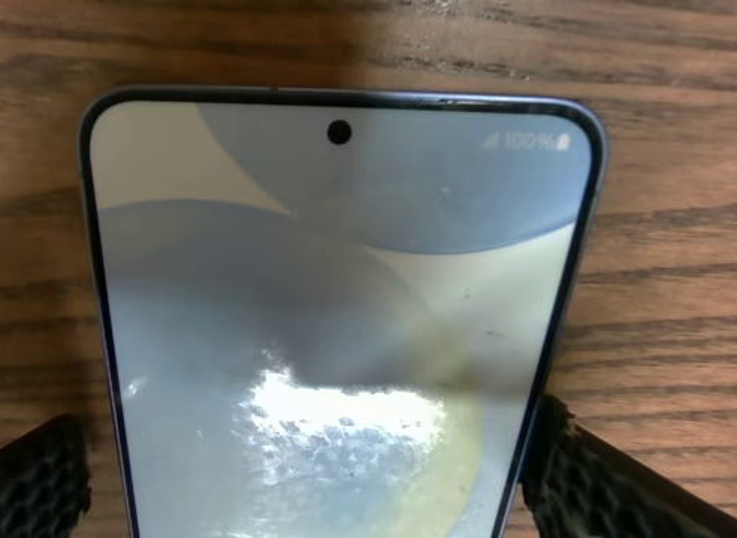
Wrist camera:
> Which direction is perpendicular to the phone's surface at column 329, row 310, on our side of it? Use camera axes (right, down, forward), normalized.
[0.13, 0.34, -0.93]
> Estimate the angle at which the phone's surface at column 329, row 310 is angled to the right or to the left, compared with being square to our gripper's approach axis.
Left by 1°
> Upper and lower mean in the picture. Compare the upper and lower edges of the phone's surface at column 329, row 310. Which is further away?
Lower
